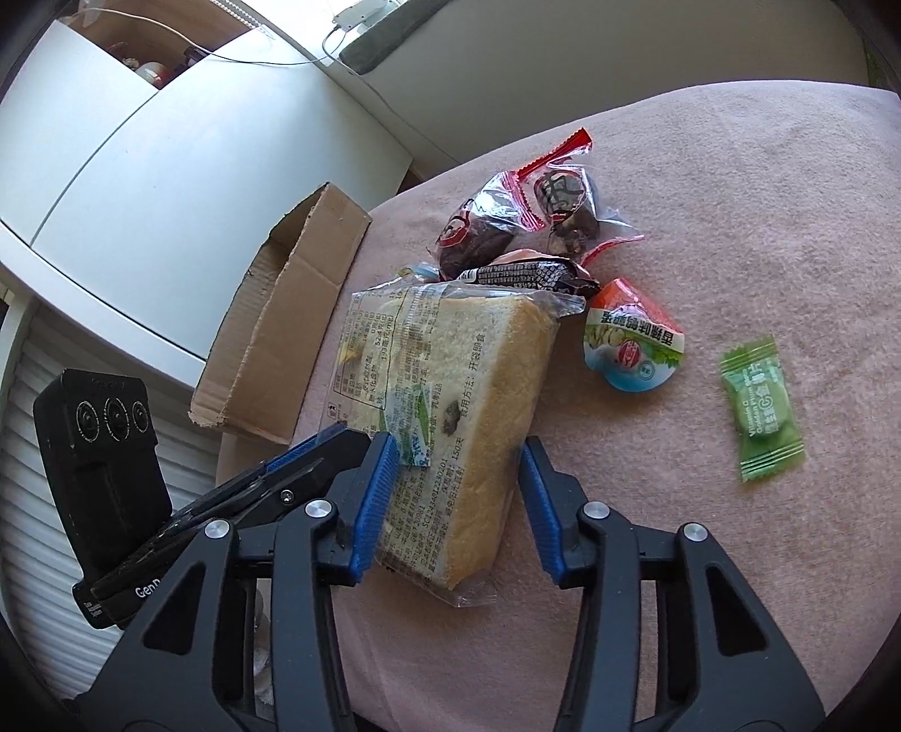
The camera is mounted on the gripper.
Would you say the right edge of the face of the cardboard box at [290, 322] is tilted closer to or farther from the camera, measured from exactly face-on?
Farther
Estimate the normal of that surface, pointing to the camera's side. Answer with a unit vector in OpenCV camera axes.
[0.84, -0.04, -0.54]
